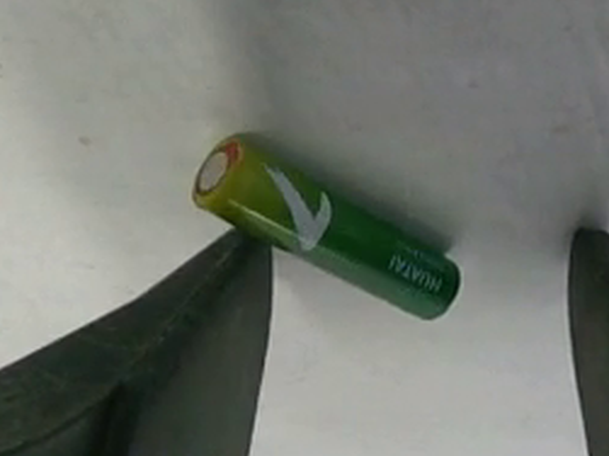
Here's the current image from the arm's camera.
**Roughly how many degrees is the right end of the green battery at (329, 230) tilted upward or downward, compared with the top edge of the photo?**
down by 29°

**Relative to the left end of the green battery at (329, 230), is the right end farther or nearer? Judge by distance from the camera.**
farther

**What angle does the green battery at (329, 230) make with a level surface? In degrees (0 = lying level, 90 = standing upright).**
2°

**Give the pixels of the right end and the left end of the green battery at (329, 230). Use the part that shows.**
(454, 298) and (203, 161)

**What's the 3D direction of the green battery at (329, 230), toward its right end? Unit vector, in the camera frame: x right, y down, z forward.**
[0.78, 0.42, 0.46]

